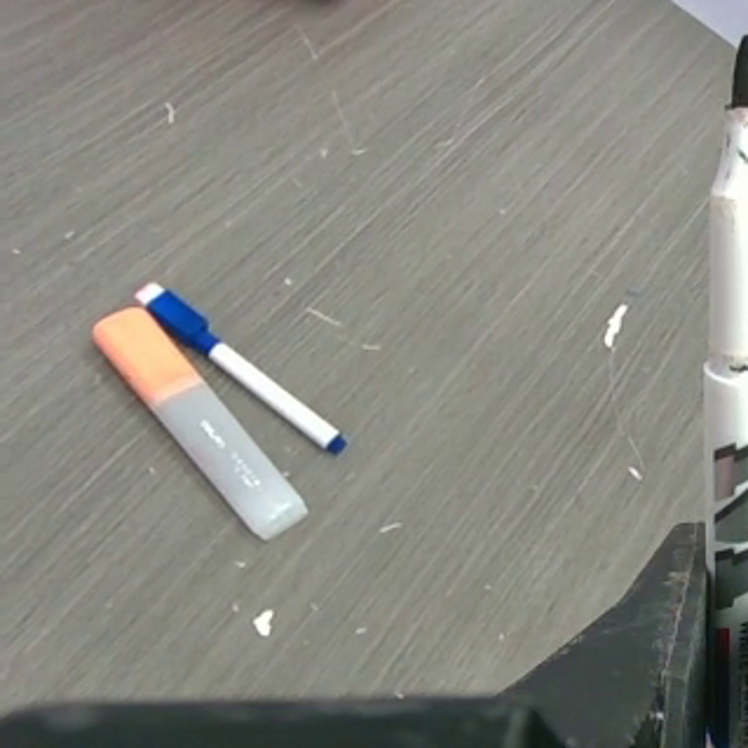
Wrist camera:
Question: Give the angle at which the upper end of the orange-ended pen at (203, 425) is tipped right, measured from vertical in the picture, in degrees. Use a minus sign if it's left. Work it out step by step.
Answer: Ends: upper (112, 314); lower (287, 527)
Result: -39

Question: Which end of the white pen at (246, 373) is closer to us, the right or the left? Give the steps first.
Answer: Ends: left (140, 288); right (342, 450)
Axis, right to left (right, down, forward): [-0.74, -0.64, 0.23]
Result: the right end

